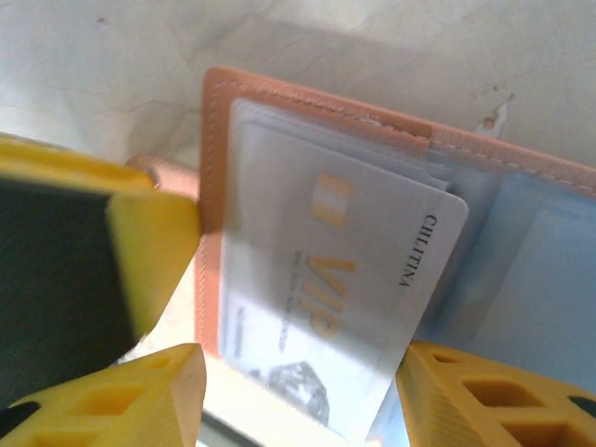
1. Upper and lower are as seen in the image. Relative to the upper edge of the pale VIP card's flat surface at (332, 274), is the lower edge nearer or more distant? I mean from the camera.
more distant
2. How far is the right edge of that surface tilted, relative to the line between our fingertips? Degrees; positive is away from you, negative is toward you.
-30
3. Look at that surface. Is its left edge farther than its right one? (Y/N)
Y
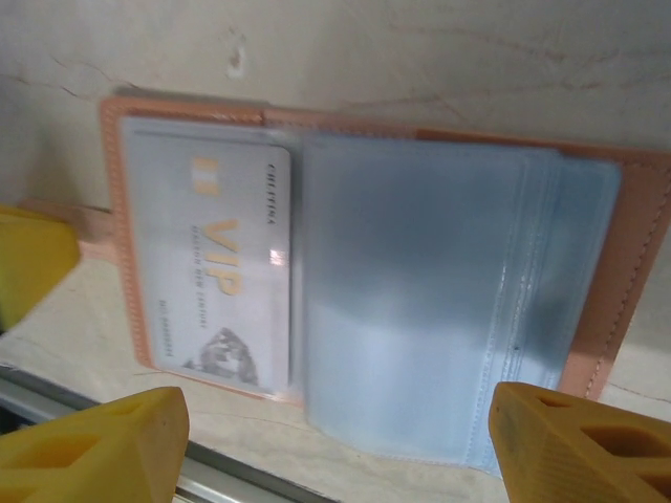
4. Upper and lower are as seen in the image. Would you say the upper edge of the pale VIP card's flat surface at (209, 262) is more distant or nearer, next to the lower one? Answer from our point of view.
nearer
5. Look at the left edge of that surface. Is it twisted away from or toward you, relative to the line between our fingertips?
away from me
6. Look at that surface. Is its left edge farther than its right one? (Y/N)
Y
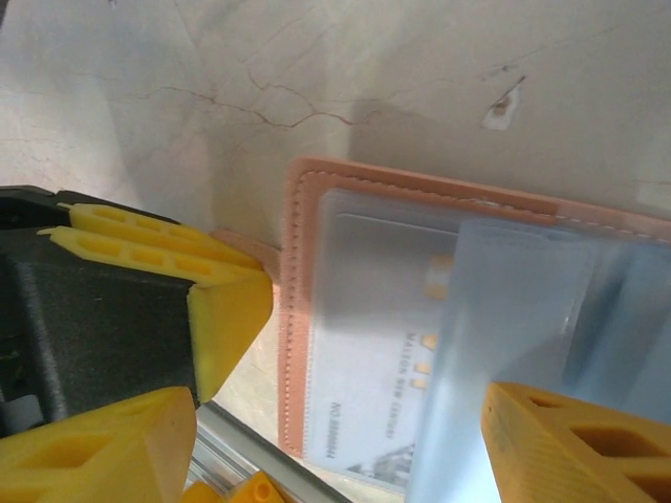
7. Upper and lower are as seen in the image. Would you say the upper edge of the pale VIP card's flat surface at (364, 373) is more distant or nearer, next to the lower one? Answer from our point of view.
nearer
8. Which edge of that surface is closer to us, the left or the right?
the right edge
